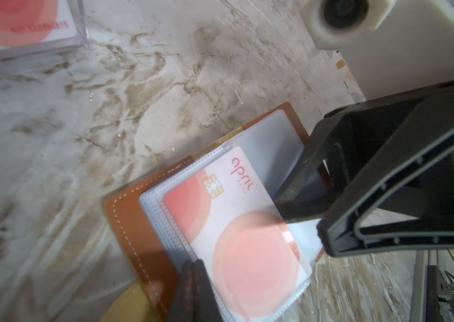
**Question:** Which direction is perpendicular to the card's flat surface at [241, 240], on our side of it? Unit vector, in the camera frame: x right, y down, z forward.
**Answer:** (0.37, -0.22, -0.90)

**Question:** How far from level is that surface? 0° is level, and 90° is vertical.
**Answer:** 23 degrees

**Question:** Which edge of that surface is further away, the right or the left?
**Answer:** right

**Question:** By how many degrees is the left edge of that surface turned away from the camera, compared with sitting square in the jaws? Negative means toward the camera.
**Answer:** -11

